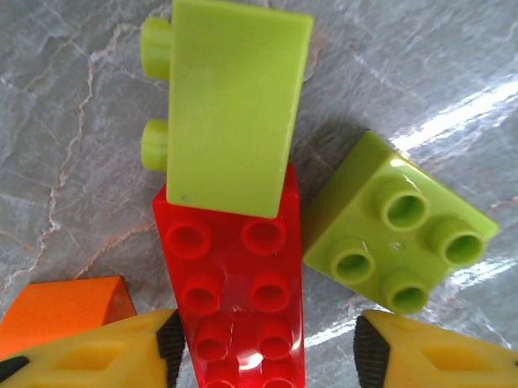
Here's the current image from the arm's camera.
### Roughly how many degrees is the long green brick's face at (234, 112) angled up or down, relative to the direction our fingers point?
0 degrees

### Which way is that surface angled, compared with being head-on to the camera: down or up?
down

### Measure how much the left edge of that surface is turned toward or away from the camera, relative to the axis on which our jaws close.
0 degrees

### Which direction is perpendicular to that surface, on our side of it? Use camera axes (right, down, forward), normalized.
x=-0.03, y=0.41, z=-0.91

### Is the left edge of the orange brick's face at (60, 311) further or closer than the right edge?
further

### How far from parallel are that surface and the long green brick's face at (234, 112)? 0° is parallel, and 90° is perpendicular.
71 degrees

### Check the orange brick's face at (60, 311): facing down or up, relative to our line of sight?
up

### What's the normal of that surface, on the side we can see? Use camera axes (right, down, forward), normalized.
x=-0.12, y=-0.72, z=-0.68

